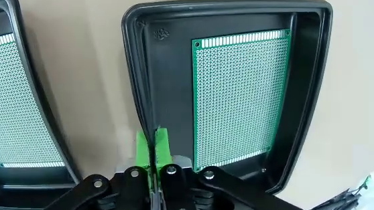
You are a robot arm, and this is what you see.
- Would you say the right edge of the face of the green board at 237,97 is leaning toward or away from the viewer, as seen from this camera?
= Away
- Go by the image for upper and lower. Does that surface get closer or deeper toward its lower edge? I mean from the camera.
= Deeper
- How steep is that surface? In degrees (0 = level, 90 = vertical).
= 2°
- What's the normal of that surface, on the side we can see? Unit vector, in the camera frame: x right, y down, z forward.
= [0.26, 0.52, -0.81]
